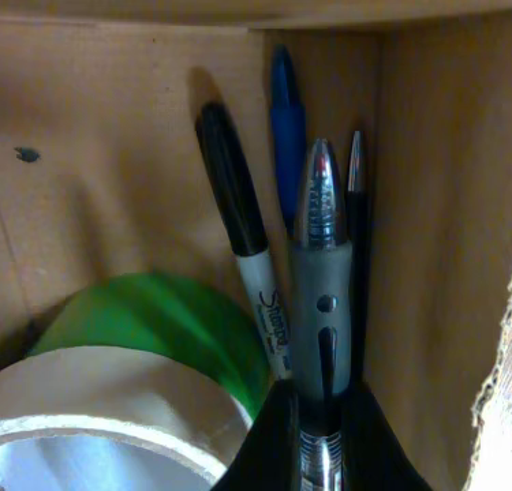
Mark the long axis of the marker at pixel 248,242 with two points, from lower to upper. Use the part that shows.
286,378 and 209,102
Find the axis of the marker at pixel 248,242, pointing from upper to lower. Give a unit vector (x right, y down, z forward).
(0.25, 0.93, 0.26)
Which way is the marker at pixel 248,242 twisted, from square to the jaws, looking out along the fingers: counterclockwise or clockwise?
CCW
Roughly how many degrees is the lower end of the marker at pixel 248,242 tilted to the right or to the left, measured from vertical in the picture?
16° right
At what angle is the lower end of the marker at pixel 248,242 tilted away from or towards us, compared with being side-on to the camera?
16° away
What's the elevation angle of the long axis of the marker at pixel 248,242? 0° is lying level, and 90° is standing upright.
8°
